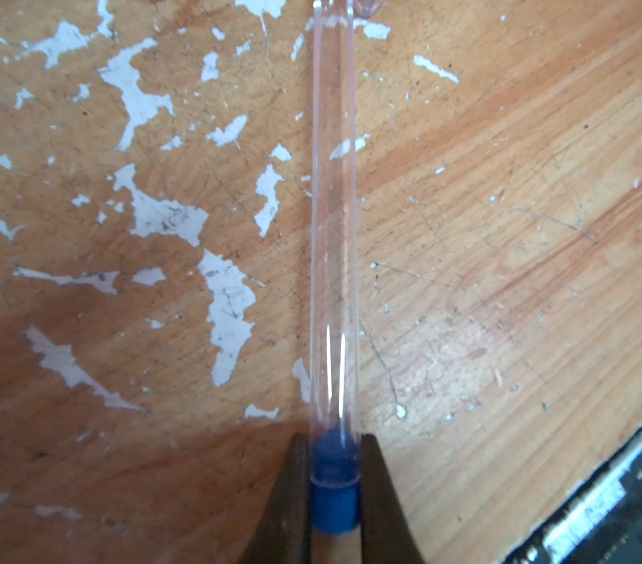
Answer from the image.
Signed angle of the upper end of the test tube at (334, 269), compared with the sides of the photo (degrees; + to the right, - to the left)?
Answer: -1
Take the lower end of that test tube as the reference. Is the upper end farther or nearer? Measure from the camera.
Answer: farther
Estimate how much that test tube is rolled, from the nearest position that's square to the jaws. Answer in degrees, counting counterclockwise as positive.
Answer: 1
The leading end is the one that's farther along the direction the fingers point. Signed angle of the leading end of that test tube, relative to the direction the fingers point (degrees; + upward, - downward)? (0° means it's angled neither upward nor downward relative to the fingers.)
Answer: 56
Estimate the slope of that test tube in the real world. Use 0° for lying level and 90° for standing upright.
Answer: 1 deg
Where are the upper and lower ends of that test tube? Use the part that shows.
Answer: (331, 0) and (337, 534)
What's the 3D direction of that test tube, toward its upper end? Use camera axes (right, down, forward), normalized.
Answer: [-0.01, -1.00, 0.09]
